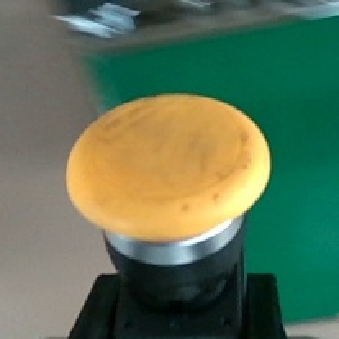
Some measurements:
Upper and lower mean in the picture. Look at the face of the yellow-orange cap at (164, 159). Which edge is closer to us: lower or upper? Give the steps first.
Normal (right, down, forward): (-0.13, -0.69, -0.71)
Result: The lower edge
